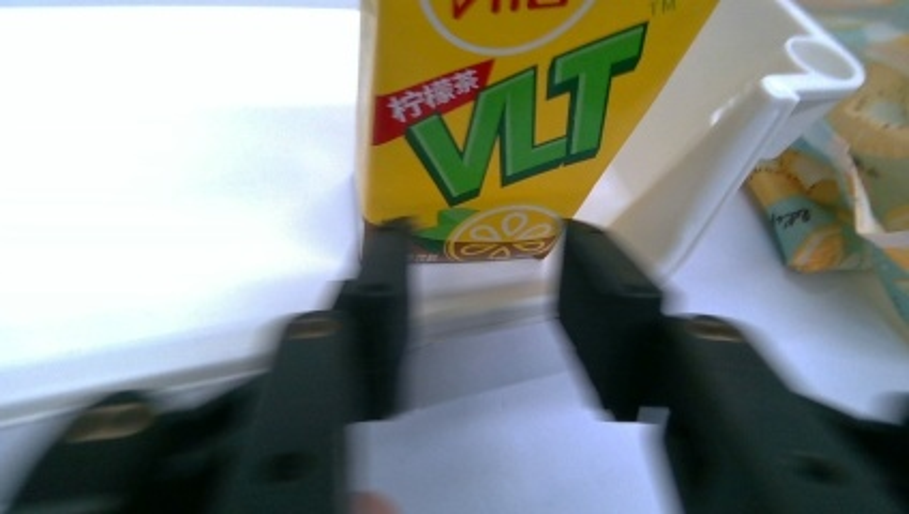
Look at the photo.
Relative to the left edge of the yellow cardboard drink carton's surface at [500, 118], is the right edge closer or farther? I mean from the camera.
Farther.
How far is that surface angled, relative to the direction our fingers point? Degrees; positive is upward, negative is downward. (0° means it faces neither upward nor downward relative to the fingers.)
-34
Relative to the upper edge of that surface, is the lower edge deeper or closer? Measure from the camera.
Deeper.
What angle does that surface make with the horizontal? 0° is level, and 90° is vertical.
83 deg.
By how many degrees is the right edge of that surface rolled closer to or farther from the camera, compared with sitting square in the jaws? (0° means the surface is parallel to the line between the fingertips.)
Farther by 8 deg.
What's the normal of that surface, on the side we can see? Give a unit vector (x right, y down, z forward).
x=0.13, y=0.79, z=-0.60
